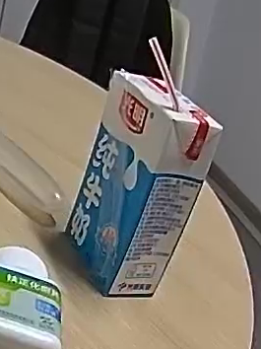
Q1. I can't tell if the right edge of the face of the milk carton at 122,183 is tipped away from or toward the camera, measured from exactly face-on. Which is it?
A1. Toward.

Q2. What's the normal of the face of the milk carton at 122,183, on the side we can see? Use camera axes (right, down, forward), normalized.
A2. x=-0.76, y=-0.05, z=-0.65

